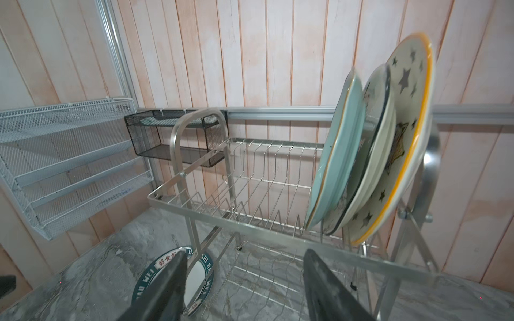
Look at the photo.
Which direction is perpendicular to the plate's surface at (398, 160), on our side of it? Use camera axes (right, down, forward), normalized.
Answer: x=-0.95, y=-0.28, z=0.12
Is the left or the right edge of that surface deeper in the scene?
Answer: Left
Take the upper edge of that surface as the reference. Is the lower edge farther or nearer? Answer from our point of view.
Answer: Nearer
